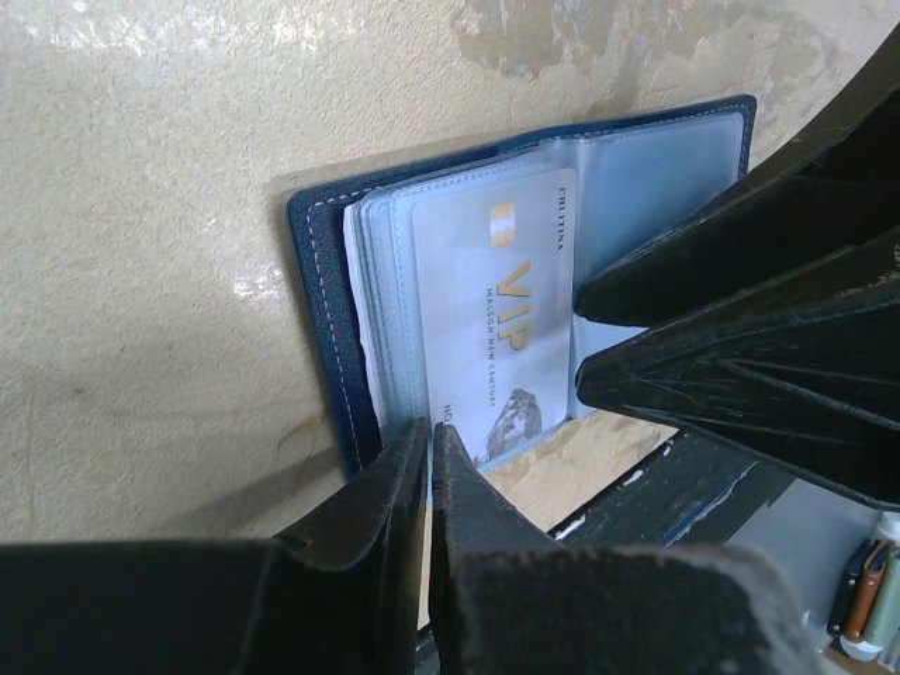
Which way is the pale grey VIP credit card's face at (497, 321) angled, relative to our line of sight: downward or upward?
down
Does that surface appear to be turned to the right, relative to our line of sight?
yes
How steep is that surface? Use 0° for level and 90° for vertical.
3 deg
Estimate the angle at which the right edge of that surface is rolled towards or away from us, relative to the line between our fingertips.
36 deg away
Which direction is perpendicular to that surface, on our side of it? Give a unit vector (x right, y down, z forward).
x=0.59, y=0.34, z=-0.73
